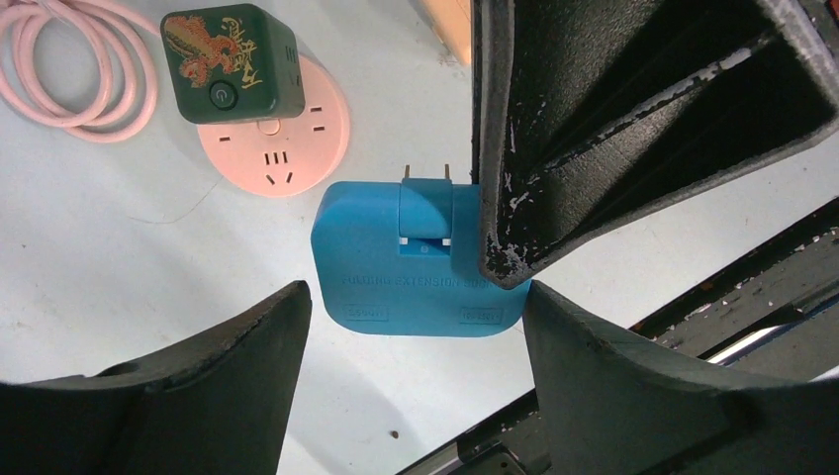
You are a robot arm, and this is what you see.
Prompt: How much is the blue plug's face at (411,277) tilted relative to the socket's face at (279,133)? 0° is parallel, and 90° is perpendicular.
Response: 16 degrees

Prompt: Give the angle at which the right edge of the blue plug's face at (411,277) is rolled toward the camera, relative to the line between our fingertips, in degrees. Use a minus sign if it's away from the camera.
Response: -1

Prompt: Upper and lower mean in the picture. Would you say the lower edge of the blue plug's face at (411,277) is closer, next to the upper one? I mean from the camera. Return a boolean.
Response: False

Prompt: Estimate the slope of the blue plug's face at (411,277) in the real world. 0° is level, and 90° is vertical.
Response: 17 degrees

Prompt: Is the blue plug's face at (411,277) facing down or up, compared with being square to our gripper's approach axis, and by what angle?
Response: Up by 18 degrees

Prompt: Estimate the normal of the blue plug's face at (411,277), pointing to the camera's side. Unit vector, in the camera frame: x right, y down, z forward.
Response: [0.01, 0.54, -0.84]

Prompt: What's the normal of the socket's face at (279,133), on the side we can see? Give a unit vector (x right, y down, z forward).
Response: [-0.01, 0.29, -0.96]

